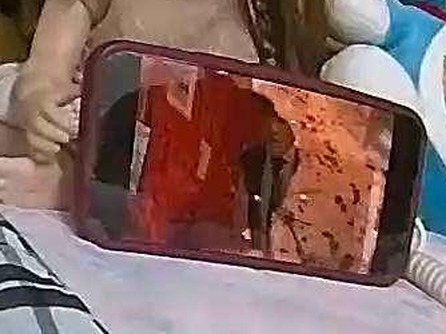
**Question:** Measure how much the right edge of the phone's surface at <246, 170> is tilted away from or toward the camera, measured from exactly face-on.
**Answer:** away from the camera by 29°

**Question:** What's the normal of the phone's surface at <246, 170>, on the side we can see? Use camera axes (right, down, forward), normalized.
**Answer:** (0.47, 0.12, -0.88)

